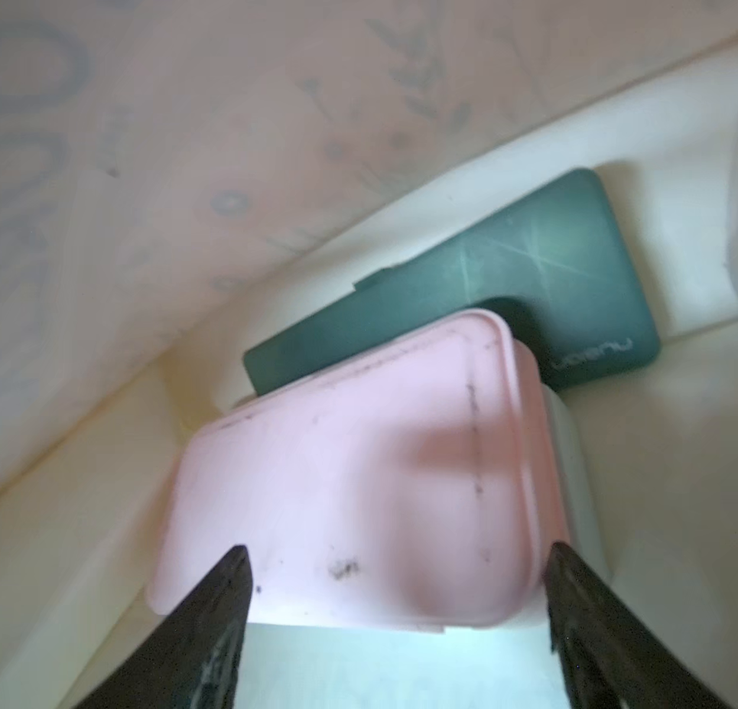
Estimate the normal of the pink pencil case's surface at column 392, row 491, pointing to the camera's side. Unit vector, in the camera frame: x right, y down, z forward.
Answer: x=-0.65, y=-0.32, z=-0.68
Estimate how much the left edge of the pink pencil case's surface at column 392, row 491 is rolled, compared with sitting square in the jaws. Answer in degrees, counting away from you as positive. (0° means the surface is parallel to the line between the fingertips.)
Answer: 38
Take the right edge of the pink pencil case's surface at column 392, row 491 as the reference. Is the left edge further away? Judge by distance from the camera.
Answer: yes
